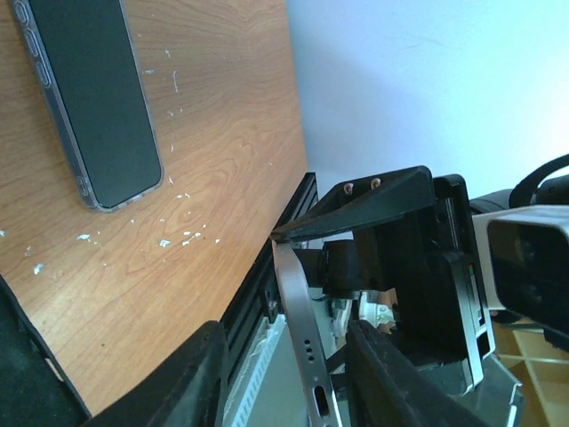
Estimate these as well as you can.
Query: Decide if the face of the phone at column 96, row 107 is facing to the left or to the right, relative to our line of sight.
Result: To the right
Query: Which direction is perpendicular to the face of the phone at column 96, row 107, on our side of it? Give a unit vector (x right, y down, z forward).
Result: [0.95, 0.00, -0.31]
